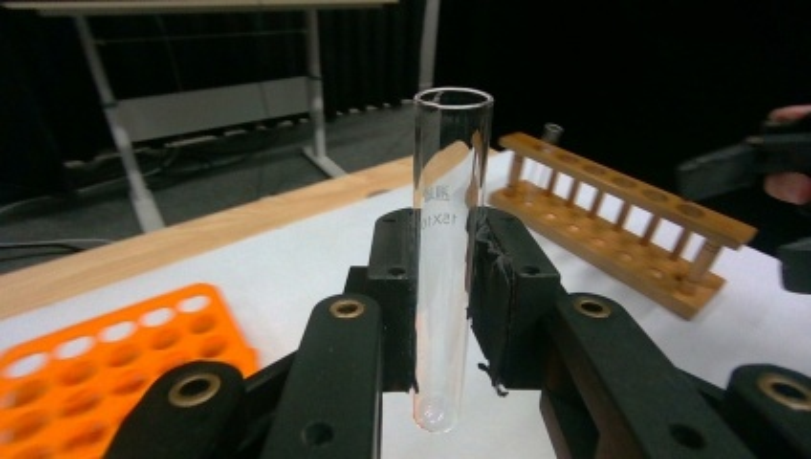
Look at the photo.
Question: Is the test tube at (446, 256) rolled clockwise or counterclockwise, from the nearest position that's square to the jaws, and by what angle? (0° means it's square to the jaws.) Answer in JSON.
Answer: {"direction": "CW", "degrees": 1}

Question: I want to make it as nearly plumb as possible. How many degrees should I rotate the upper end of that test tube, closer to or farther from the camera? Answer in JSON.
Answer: {"turn": "closer", "degrees": 8}

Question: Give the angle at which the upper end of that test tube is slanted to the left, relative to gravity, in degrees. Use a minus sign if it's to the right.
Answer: 4

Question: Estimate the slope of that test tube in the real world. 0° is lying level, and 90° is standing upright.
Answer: 82 deg

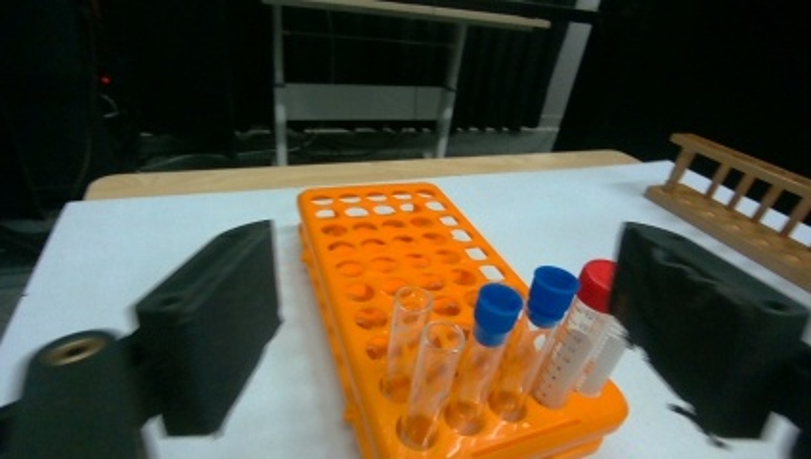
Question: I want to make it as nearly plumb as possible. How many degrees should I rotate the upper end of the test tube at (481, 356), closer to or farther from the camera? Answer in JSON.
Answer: {"turn": "farther", "degrees": 5}

